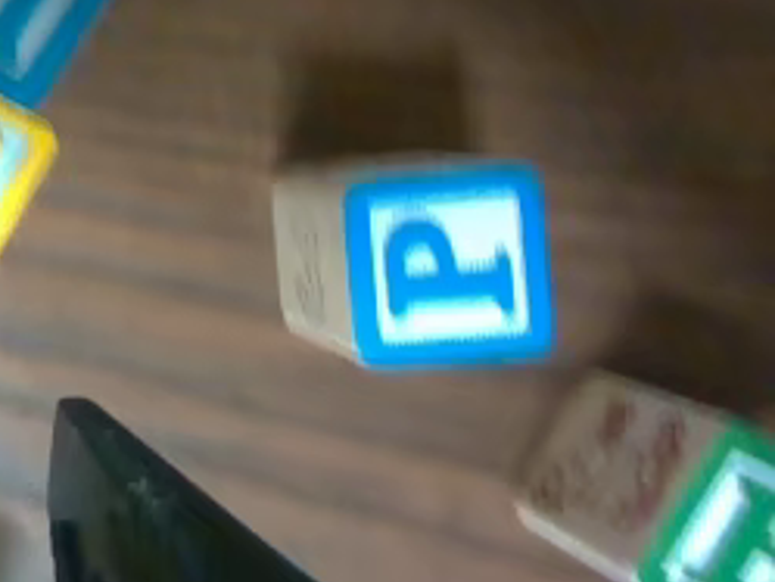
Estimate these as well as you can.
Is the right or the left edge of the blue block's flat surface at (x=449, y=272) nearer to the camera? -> left
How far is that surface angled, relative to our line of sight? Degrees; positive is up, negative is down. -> -9
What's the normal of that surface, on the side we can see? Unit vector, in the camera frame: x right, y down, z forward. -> [0.43, 0.16, -0.89]
